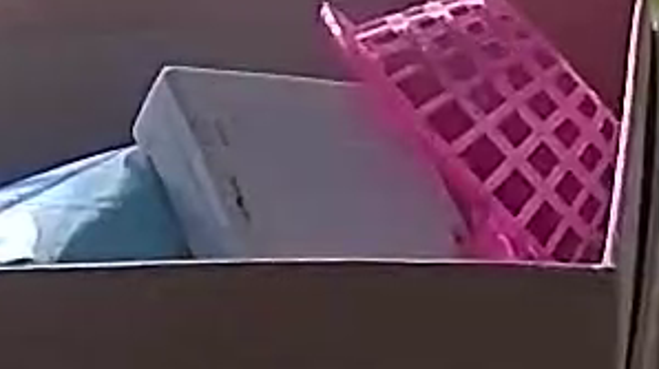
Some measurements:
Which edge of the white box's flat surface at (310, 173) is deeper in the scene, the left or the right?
The right edge
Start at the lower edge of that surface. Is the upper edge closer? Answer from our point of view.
No
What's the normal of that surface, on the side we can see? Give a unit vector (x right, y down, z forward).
[0.37, -0.60, -0.71]
